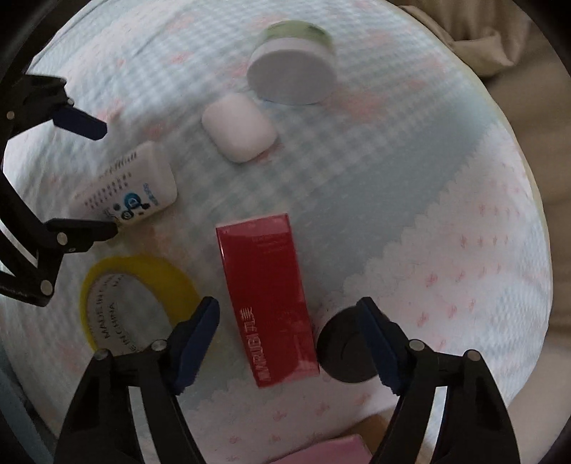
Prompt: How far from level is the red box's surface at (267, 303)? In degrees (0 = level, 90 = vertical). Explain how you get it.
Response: Normal (right, down, forward): [0.11, -0.08, -0.99]
Up: [0.09, -0.09, -0.99]
Result: 1 degree

